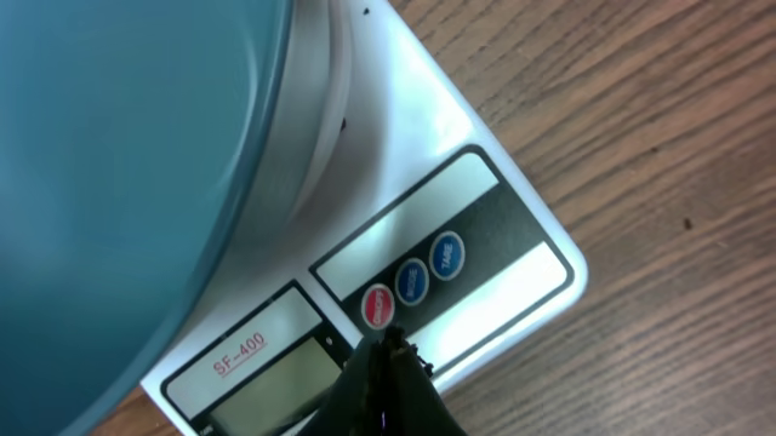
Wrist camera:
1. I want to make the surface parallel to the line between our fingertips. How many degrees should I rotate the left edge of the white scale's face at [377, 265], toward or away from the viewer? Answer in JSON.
{"turn": "toward", "degrees": 5}
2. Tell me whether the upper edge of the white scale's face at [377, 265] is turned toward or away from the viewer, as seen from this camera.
Toward.
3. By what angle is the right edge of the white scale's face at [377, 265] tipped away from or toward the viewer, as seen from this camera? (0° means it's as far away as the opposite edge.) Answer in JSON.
{"direction": "toward", "degrees": 7}
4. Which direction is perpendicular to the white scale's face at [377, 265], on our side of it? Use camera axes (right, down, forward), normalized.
[-0.09, 0.12, -0.99]
